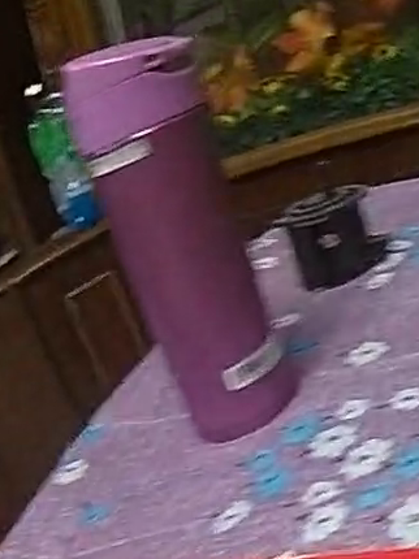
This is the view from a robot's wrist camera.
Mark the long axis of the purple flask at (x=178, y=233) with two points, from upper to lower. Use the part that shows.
(x=114, y=38) and (x=258, y=426)
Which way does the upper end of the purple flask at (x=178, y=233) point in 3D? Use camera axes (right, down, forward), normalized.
(-0.39, -0.88, -0.25)
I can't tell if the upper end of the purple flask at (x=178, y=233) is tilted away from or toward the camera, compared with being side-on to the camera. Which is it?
toward
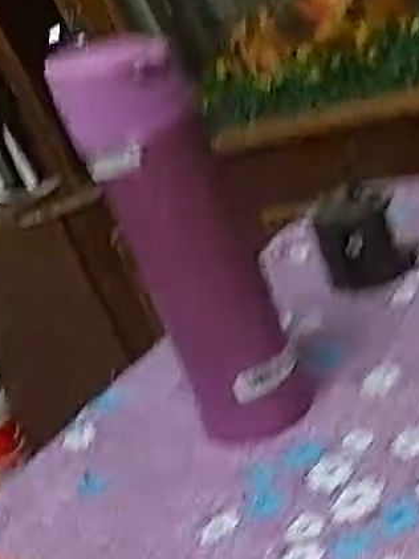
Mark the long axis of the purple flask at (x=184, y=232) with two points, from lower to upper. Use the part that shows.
(x=264, y=437) and (x=91, y=35)
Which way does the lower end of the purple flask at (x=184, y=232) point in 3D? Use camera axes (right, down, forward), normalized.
(0.35, 0.89, 0.30)
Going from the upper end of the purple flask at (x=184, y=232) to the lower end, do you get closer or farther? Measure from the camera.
farther
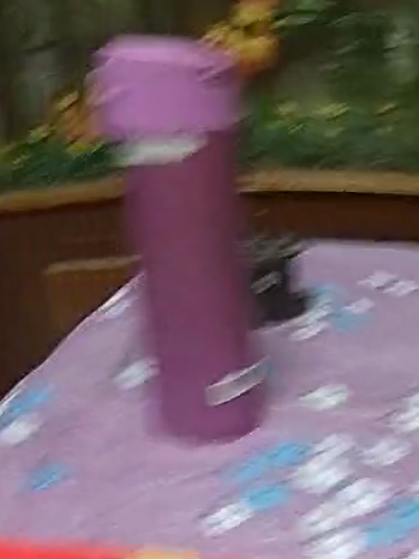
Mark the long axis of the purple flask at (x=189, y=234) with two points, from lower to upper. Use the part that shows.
(x=214, y=441) and (x=158, y=32)
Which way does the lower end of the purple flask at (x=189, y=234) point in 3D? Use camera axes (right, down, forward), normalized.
(0.10, 0.95, 0.28)
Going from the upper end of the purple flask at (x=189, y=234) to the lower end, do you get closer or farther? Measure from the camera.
farther
